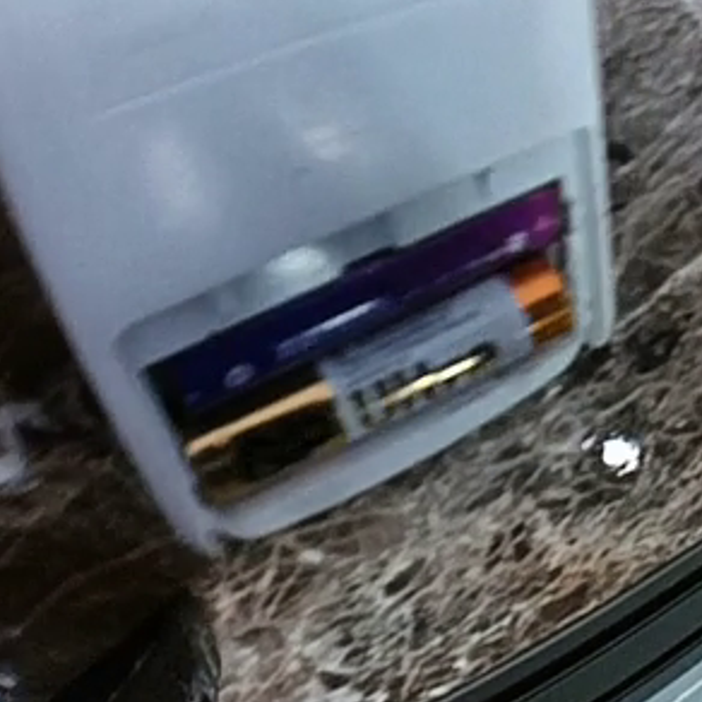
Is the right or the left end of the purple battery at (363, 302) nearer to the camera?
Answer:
Left.
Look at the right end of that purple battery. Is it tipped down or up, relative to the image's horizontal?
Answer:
Up.
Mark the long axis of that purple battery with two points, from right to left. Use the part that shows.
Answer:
(566, 205) and (159, 399)
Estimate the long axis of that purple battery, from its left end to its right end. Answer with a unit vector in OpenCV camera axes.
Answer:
[0.88, -0.44, 0.19]
